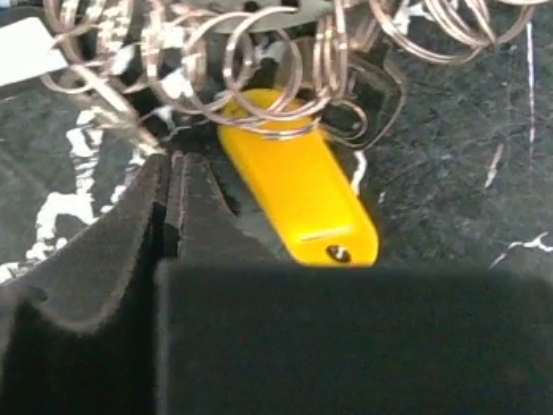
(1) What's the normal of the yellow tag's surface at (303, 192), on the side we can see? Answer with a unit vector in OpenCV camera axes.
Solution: [-0.31, 0.54, -0.78]
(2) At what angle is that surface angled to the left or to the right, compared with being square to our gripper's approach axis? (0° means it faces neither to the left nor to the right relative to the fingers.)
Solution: 25 deg left.
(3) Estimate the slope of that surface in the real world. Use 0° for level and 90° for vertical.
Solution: 2 deg.
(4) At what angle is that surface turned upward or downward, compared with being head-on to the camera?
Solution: 33 deg down.
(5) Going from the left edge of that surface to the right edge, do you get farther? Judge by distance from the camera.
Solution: No.
